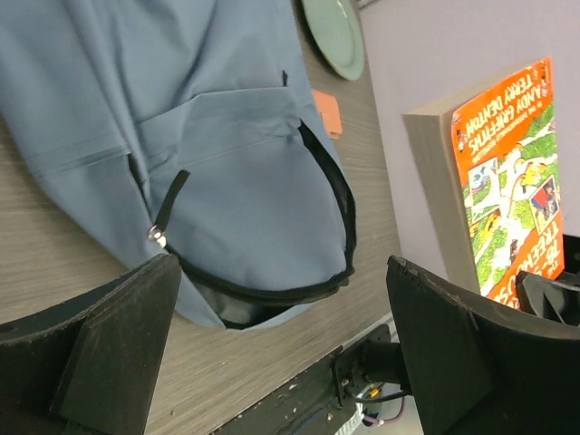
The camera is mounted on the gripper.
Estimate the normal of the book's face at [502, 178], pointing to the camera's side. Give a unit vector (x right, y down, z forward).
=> x=0.50, y=0.13, z=-0.86
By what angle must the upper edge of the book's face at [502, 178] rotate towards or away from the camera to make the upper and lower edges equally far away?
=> Turn it away from the camera by 7 deg.
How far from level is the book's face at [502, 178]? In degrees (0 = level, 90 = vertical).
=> 27 deg.
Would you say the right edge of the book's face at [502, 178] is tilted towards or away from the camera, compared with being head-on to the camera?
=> Away from the camera.
